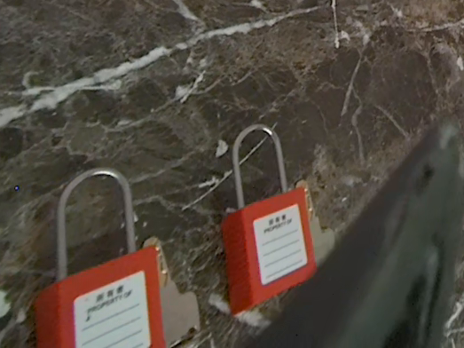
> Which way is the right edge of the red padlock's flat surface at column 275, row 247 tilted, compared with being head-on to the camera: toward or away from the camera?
away
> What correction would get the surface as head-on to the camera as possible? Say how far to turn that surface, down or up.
turn it 13 degrees down
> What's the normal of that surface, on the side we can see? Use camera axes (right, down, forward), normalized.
x=0.49, y=-0.24, z=-0.84
